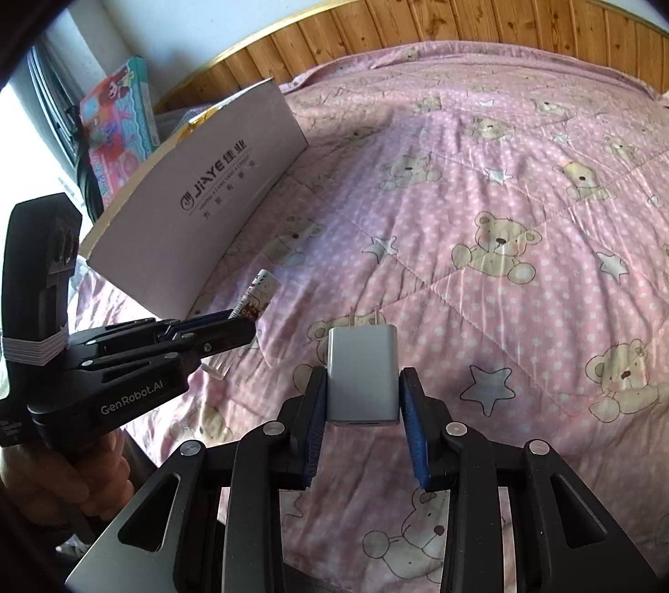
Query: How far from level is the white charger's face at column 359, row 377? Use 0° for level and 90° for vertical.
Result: 10 degrees
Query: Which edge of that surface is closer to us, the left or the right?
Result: right
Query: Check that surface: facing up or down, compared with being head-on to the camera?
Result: up
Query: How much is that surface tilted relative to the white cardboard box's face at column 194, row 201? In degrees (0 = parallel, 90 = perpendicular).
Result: 80 degrees
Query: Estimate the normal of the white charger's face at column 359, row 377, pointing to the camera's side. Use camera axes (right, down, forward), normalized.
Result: (-0.22, -0.48, -0.85)
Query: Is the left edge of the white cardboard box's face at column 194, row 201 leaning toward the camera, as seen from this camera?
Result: yes
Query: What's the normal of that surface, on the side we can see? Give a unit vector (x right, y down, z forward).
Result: (0.84, 0.16, -0.52)
